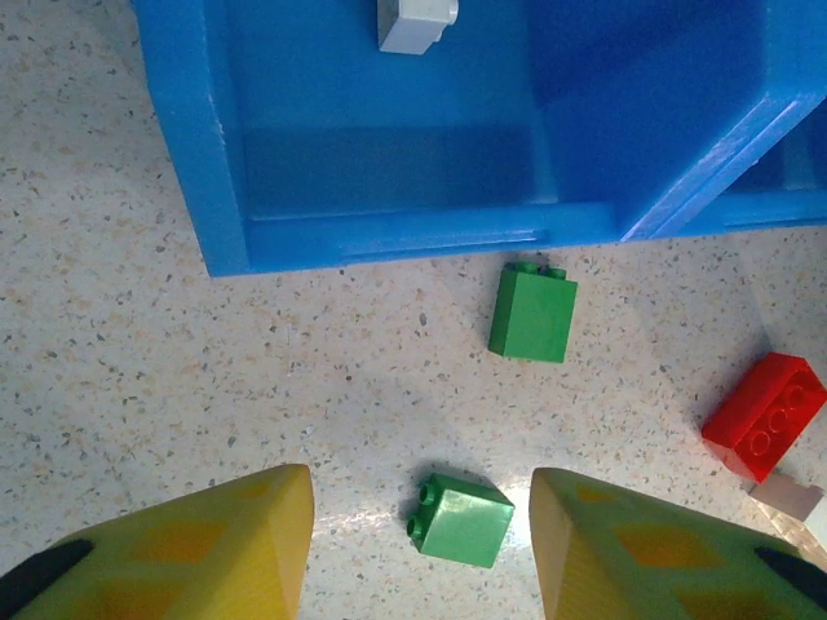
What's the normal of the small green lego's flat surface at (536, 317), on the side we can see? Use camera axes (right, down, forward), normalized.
[0.26, 0.10, -0.96]
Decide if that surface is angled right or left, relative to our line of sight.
right
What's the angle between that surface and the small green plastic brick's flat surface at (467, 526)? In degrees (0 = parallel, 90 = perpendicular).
1 degree
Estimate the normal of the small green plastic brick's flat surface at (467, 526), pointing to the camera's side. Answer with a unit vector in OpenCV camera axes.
[0.27, 0.10, -0.96]
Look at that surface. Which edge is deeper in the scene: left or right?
the right edge
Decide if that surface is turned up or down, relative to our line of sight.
down
